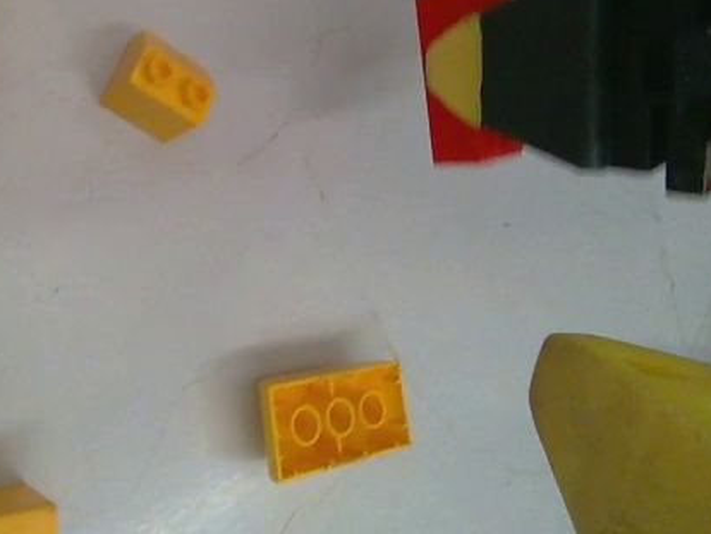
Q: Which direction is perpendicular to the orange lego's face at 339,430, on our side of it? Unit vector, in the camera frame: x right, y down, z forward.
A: [0.64, -0.09, -0.76]
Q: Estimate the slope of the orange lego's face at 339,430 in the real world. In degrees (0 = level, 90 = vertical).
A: 3 degrees
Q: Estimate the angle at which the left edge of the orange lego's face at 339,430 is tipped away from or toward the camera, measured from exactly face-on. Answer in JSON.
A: {"direction": "toward", "degrees": 38}
